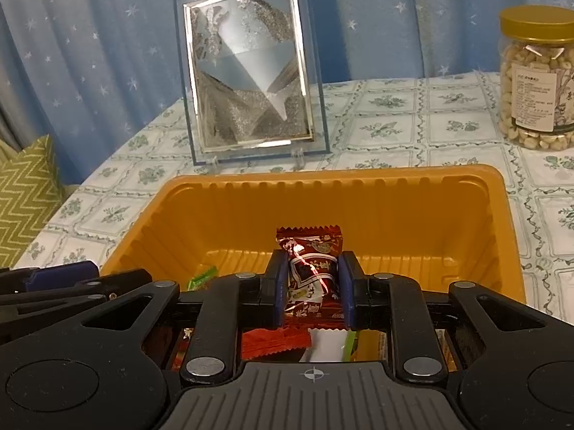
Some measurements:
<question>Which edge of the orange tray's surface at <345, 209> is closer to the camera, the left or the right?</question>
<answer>the right edge</answer>
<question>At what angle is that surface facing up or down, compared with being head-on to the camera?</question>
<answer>down by 30°</answer>
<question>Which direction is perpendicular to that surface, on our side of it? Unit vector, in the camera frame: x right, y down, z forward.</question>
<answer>(-0.34, 0.50, -0.79)</answer>
